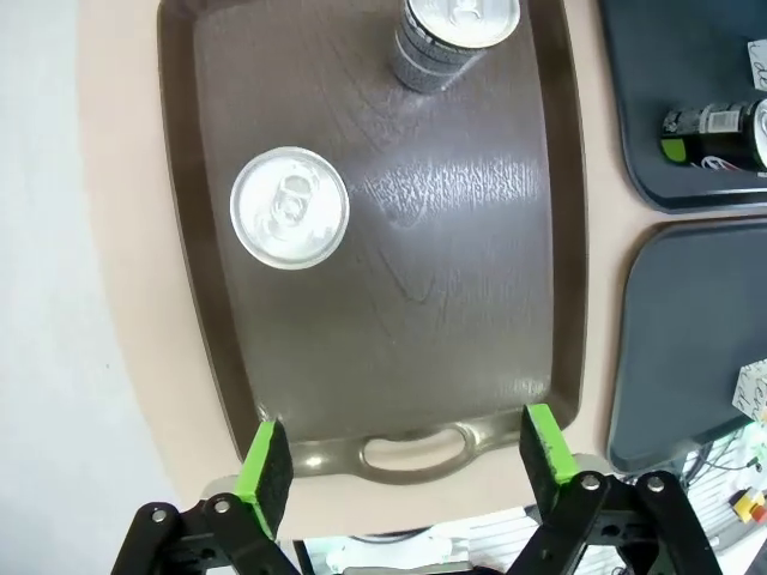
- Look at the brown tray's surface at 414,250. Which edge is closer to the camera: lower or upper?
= Upper.
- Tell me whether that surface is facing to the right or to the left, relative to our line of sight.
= Right.
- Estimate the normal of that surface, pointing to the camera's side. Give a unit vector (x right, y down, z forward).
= [0.08, 0.27, -0.96]
